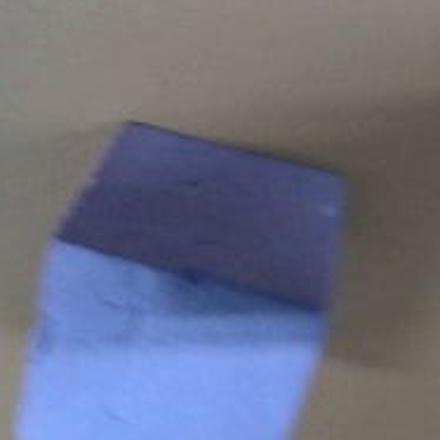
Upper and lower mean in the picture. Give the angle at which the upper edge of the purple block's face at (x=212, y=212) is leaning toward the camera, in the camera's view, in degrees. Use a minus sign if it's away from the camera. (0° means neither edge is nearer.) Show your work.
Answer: Normal (right, down, forward): [0.19, -0.82, -0.54]
Result: -57
